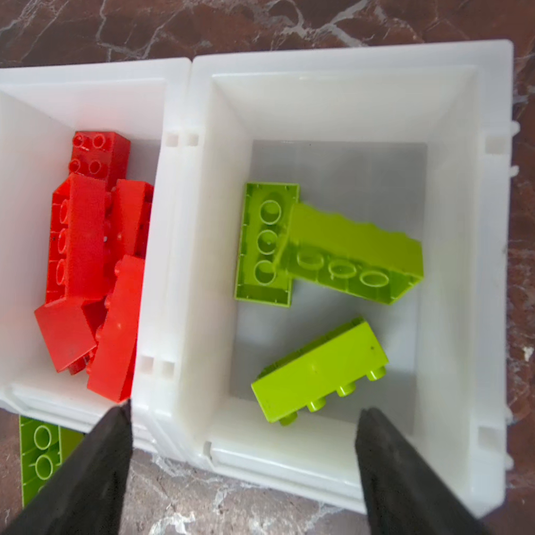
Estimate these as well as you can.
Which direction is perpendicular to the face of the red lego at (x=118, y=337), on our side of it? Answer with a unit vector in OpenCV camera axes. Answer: (-0.20, -0.05, -0.98)
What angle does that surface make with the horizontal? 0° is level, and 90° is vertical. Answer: 3°.
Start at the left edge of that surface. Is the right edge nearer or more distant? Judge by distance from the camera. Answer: Nearer.
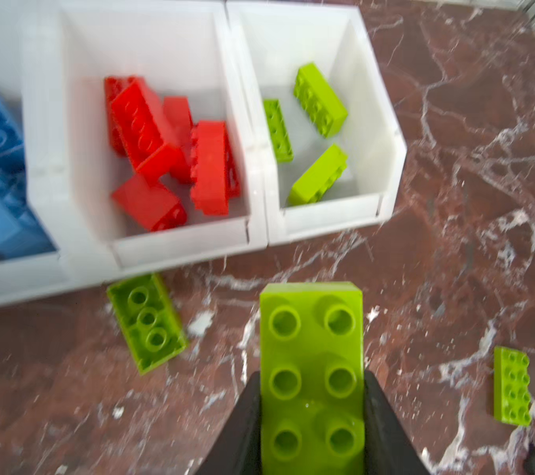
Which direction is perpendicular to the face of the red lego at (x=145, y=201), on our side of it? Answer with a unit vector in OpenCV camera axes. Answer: (0.08, -0.21, -0.97)
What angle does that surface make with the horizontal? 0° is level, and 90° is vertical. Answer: 3°.
